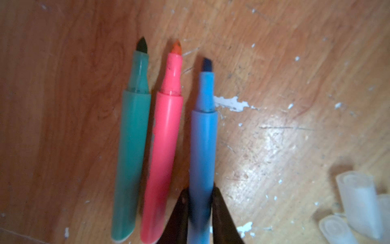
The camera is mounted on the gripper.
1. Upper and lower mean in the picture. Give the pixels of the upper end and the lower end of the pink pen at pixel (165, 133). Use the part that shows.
(178, 40) and (151, 243)
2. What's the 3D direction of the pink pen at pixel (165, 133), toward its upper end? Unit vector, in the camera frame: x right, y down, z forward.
(0.18, -0.95, -0.25)
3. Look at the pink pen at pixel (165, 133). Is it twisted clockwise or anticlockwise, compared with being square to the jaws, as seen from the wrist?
clockwise
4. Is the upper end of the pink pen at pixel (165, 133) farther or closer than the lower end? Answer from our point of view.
closer
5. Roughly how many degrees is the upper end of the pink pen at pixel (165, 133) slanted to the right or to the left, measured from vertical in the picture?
8 deg to the right
